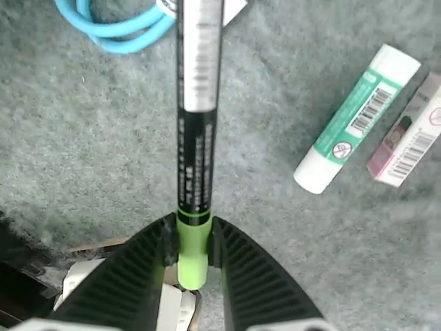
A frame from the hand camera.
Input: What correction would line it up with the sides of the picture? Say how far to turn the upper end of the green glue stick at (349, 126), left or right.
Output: turn it 36° left
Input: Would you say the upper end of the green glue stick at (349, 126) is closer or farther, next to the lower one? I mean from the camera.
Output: closer
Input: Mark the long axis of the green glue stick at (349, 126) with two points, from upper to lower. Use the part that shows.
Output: (402, 52) and (304, 188)
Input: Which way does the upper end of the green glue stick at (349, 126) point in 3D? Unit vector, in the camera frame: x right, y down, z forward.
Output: x=0.43, y=-0.79, z=-0.44
